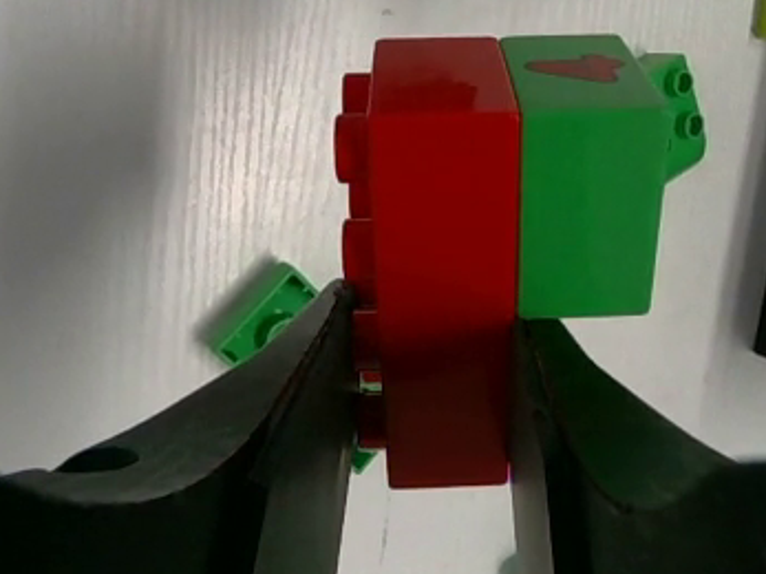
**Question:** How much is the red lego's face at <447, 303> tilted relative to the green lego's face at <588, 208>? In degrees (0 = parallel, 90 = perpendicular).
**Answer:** 4 deg.

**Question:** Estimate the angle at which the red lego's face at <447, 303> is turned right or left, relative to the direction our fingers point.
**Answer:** Right by 3 deg.

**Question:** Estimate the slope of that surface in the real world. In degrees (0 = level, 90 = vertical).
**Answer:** 33 deg.

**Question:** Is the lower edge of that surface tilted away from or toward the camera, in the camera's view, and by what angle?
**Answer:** Away from the camera by 34 deg.

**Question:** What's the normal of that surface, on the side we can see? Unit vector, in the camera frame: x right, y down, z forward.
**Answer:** (-0.04, 0.55, -0.84)

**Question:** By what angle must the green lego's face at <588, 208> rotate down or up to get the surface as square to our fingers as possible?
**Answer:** Turn it down by 25 deg.

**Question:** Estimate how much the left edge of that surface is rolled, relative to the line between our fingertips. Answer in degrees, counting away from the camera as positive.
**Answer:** -6

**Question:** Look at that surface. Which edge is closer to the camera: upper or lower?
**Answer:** The upper edge.

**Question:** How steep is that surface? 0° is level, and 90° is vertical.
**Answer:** 29 deg.

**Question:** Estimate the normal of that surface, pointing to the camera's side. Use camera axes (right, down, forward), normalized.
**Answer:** (0.01, 0.52, -0.85)

